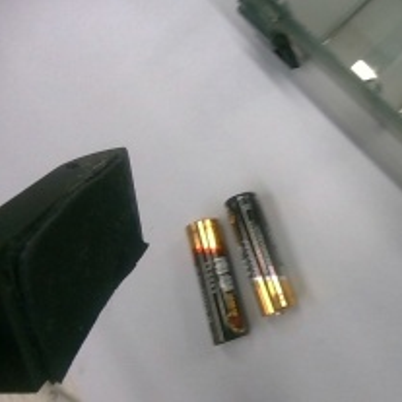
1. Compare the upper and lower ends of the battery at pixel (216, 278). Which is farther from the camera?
The upper end
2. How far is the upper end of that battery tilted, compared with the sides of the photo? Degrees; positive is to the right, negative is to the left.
-13
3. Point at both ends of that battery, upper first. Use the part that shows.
(202, 219) and (230, 339)
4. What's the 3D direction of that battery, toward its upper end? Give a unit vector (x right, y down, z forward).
[-0.21, -0.92, 0.33]
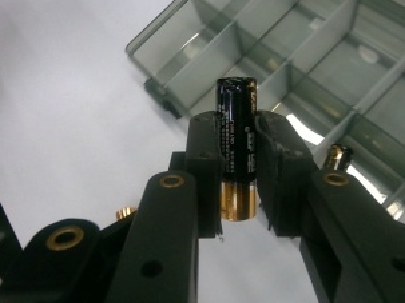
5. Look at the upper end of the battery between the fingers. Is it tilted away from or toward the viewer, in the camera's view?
Toward the viewer
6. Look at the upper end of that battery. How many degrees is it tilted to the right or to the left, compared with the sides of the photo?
1° to the left
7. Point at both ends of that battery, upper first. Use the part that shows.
(238, 77) and (240, 219)
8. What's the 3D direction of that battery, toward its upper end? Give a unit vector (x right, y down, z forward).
[-0.05, -0.96, -0.28]
